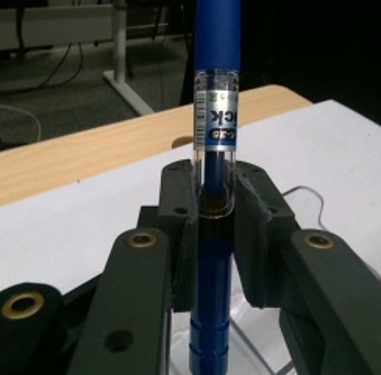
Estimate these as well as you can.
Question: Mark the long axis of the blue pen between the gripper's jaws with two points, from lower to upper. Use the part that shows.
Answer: column 210, row 374 and column 219, row 0

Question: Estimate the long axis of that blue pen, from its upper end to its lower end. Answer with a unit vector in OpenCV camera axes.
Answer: [-0.02, 0.99, 0.12]

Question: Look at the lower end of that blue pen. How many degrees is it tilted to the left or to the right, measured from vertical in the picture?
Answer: to the left by 1 degree

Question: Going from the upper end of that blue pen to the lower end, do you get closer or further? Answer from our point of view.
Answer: further

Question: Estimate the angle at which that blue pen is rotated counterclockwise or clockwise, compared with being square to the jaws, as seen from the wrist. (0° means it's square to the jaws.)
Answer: clockwise by 1 degree

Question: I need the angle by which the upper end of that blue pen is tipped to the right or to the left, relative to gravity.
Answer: to the left by 16 degrees

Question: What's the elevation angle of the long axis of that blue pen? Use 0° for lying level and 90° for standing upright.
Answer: 54 degrees

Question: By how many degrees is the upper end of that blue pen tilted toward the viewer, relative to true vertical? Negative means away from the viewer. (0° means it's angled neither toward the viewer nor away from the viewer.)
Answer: -34

